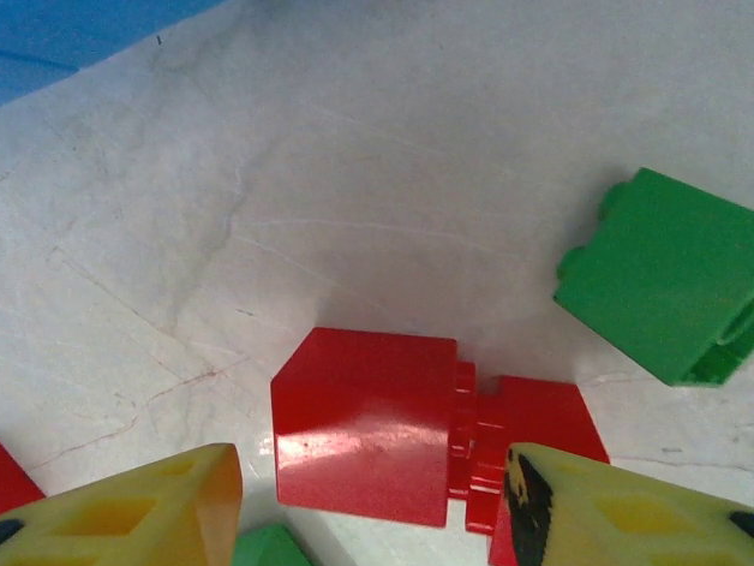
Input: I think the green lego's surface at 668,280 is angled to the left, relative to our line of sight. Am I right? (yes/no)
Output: yes
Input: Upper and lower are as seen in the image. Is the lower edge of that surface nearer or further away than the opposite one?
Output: nearer
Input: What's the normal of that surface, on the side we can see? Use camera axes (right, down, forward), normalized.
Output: [-0.75, -0.17, -0.64]
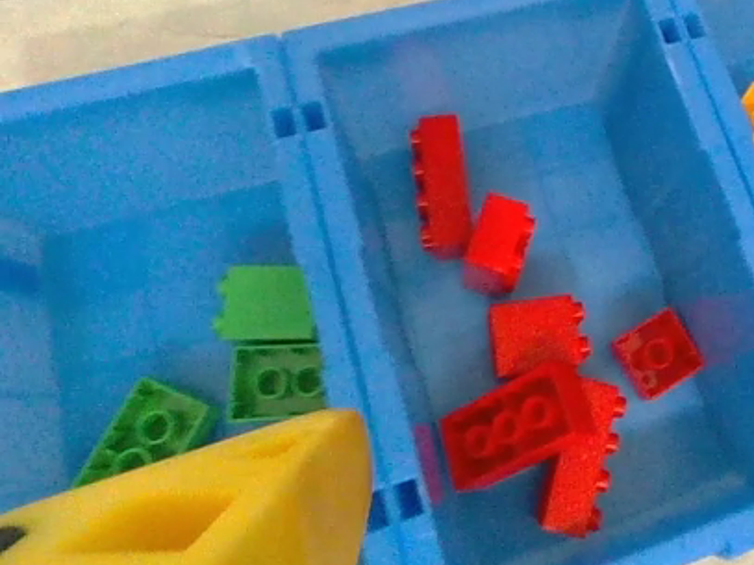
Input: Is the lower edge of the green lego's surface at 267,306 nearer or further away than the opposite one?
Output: nearer
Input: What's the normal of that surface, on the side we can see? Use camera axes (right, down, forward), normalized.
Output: [-0.15, -0.17, -0.97]
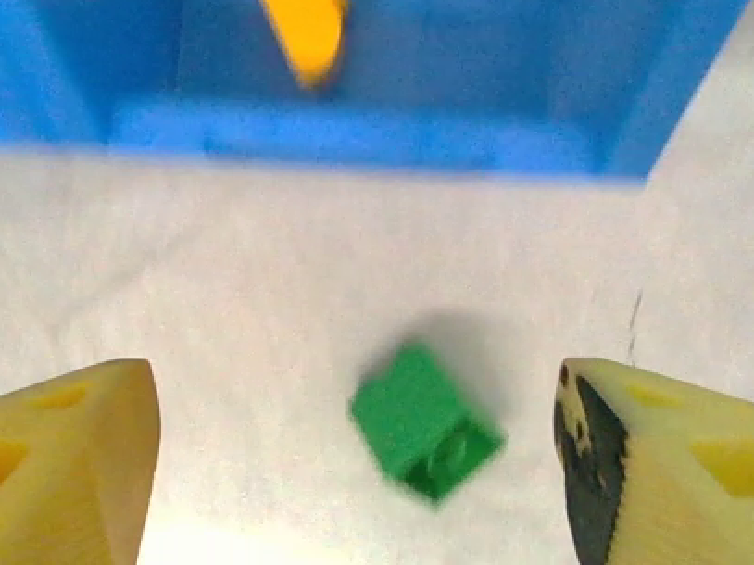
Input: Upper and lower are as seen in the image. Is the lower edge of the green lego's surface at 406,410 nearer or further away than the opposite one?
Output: nearer
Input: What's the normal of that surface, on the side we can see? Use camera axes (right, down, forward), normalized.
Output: [-0.50, -0.46, -0.73]
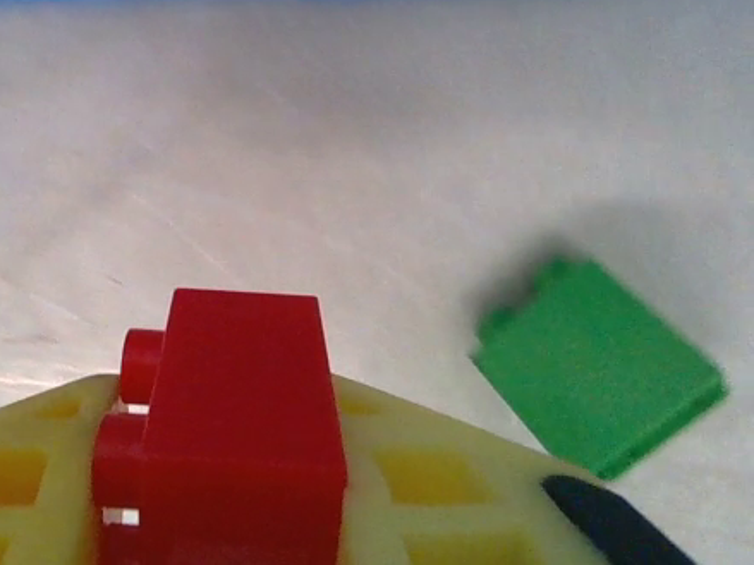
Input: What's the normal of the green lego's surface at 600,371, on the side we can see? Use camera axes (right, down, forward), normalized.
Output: [-0.42, -0.23, -0.88]
